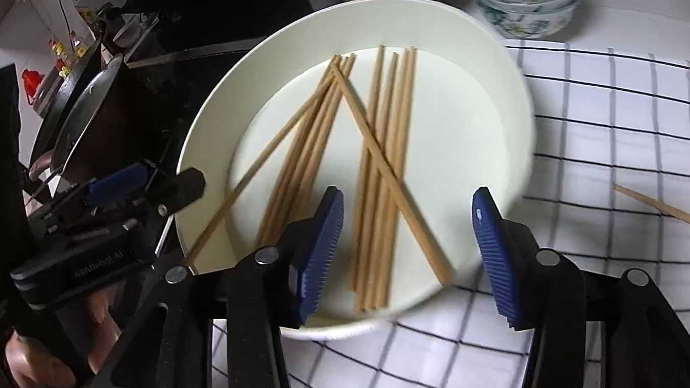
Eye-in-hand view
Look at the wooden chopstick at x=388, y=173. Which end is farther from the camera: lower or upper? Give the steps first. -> Ends: lower x=449, y=283; upper x=332, y=61
Axis, upper to lower (right, down, forward): [0.32, 0.80, -0.50]
Result: The upper end.
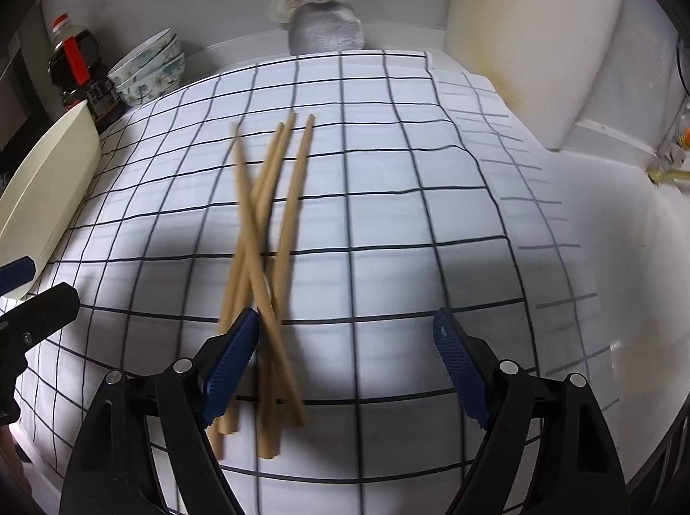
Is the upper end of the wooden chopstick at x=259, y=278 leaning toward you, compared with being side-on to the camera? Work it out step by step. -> Ends: upper x=237, y=127; lower x=301, y=424
Axis, lower to upper (right, down, forward): [-0.34, -0.82, 0.46]
Result: Nope.
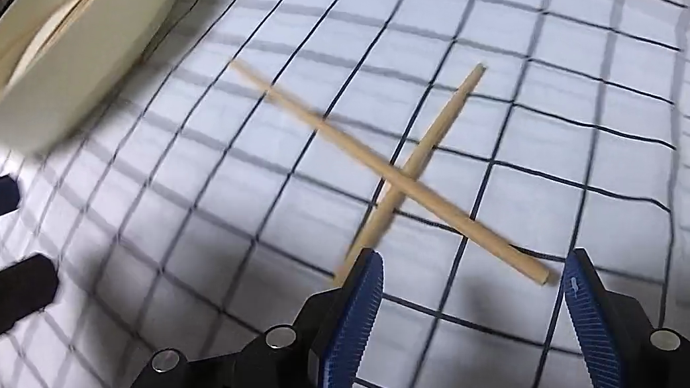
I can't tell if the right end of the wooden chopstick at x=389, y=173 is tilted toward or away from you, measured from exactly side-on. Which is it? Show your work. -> Ends: right x=553, y=279; left x=231, y=60
Axis, left to right (right, down, forward): [0.70, 0.53, -0.48]
Result: Toward me.
